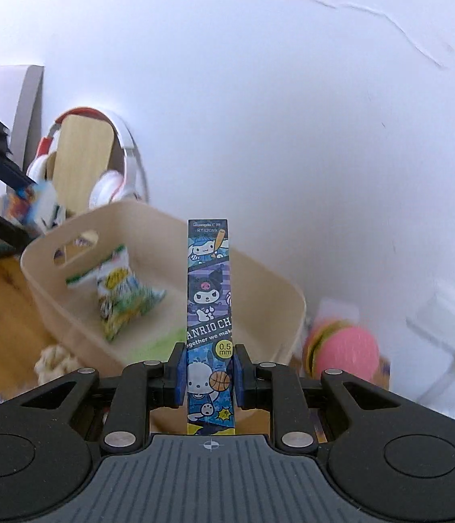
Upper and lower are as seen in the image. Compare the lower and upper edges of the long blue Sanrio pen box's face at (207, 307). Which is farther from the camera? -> Upper
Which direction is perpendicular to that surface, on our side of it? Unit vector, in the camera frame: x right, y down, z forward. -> [0.04, -0.41, -0.91]
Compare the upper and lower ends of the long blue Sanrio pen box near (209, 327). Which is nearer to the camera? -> Lower
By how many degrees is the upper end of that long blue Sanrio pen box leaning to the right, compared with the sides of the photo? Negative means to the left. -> -1
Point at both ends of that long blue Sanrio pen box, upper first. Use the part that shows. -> (207, 219) and (210, 435)
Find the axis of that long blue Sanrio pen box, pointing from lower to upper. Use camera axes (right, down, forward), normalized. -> [-0.04, -0.92, 0.40]
